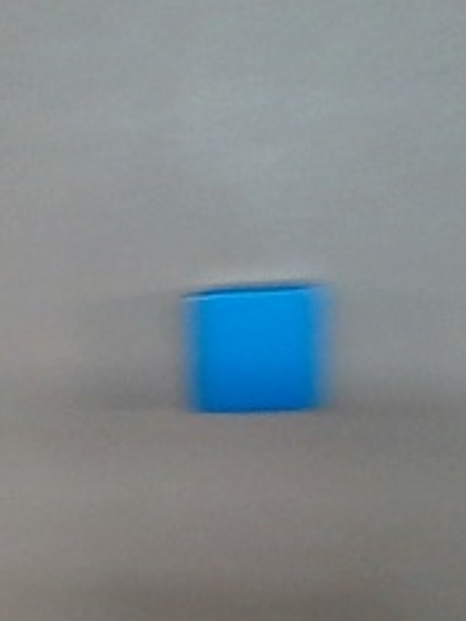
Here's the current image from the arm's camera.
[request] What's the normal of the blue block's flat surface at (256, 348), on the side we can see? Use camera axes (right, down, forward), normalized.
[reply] x=-0.04, y=0.10, z=-0.99
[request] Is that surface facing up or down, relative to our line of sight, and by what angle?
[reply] Down by 8°.
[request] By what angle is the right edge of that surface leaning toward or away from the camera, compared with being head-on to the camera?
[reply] Toward by 1°.
